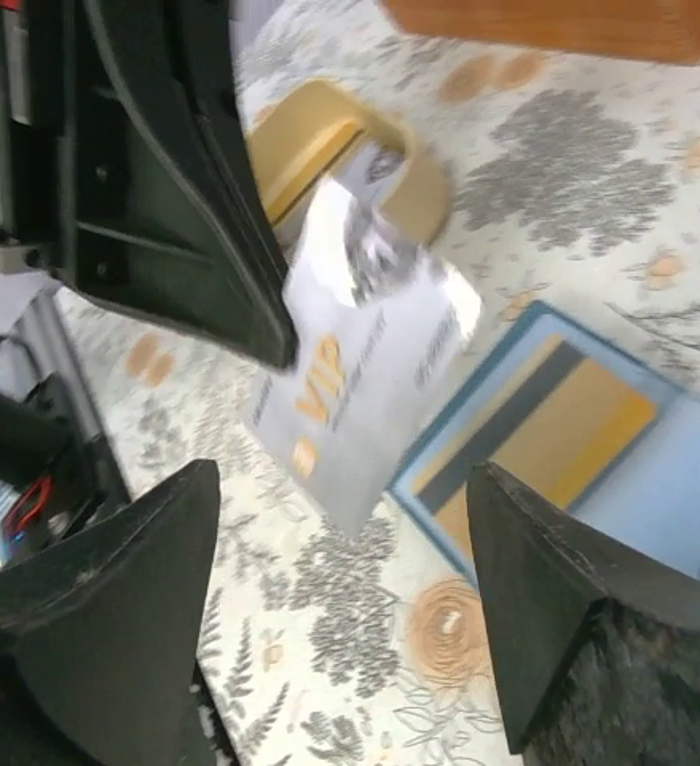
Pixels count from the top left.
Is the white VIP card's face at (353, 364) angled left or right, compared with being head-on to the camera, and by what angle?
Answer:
left by 43°
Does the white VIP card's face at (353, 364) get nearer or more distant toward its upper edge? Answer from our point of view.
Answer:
nearer
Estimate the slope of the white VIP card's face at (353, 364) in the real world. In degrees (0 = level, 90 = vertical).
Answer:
40°
